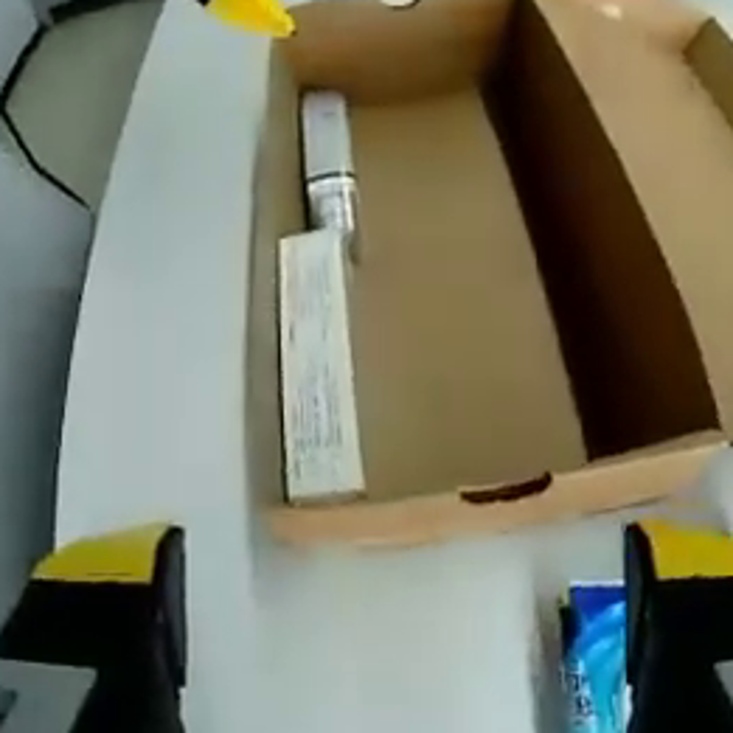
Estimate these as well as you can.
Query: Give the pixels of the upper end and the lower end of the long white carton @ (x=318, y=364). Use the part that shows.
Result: (x=310, y=229) and (x=329, y=499)
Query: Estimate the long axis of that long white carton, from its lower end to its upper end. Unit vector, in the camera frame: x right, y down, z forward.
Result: (-0.10, -0.89, 0.44)
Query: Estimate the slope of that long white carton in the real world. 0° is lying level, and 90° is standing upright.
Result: 0 degrees.
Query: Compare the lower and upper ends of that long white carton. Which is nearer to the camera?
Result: The lower end.
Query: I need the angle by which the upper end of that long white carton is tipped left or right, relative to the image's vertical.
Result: 4 degrees left.
